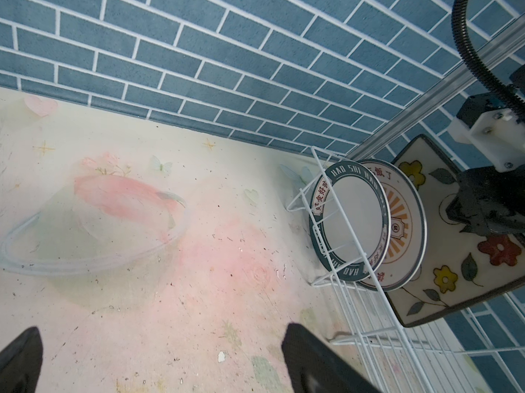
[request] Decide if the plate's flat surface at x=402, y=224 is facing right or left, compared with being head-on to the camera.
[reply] Left
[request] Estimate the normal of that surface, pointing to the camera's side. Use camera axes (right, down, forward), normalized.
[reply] [-0.86, -0.03, -0.51]
